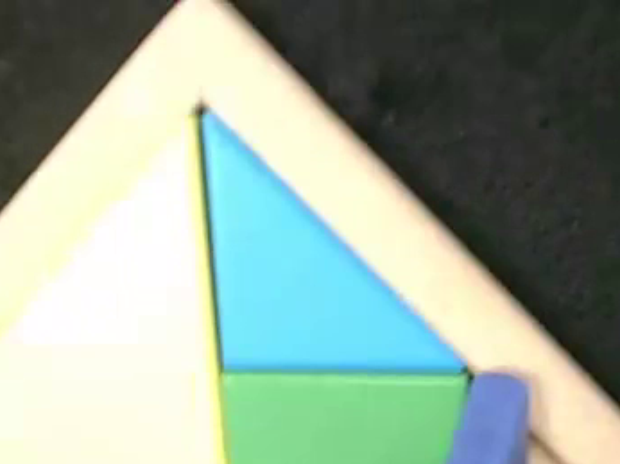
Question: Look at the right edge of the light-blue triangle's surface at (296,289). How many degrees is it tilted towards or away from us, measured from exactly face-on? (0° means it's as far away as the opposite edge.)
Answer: 11° towards us.

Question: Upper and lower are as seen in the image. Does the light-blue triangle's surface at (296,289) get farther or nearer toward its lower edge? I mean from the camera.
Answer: Farther.

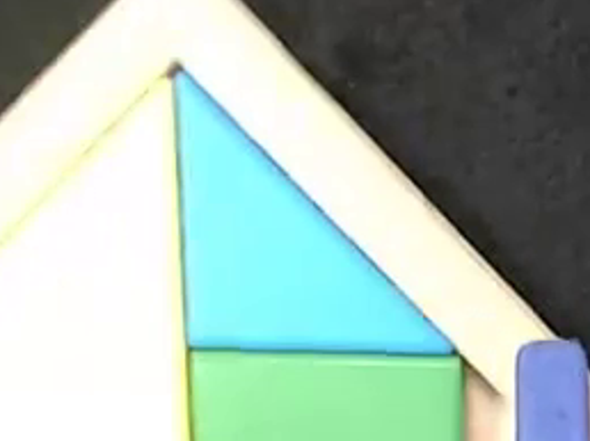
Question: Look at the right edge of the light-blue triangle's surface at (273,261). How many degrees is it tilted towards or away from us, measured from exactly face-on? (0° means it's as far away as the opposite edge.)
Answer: 14° towards us.

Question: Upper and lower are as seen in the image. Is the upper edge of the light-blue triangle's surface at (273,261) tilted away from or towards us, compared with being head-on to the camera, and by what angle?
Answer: 3° towards us.

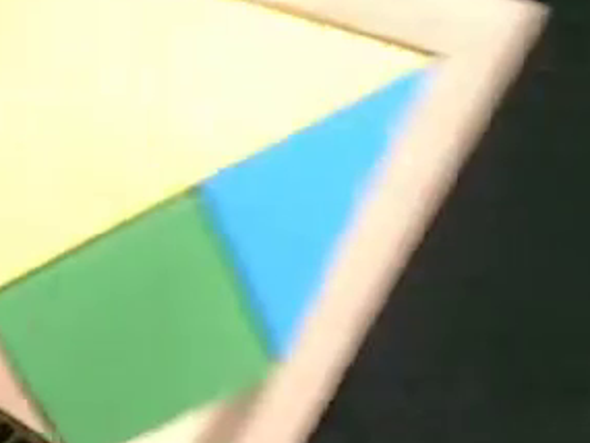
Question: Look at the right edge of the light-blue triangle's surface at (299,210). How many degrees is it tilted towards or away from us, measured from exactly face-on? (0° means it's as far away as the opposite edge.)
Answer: 29° away from us.

